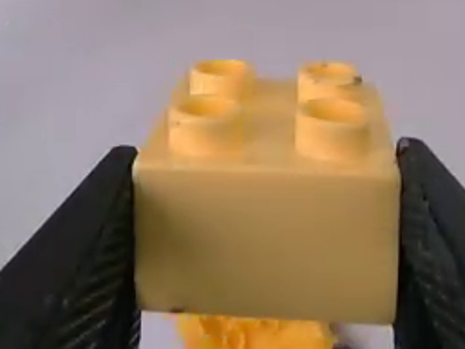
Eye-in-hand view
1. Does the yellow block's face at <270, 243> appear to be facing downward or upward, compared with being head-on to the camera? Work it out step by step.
Normal (right, down, forward): [-0.12, 0.47, -0.87]
Result: down
